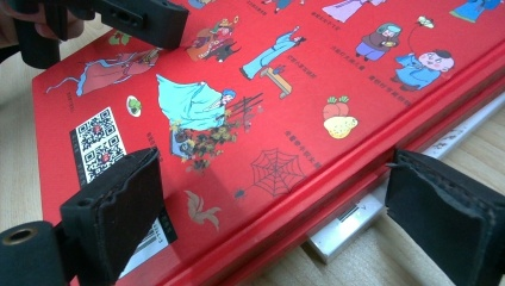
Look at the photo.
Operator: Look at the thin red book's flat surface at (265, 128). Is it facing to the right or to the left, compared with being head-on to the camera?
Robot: left
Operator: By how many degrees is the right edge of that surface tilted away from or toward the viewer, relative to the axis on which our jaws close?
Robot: toward by 14 degrees
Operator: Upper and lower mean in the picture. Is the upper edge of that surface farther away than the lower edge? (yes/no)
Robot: yes
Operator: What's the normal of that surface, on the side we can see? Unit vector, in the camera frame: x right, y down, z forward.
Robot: (-0.24, -0.49, -0.84)
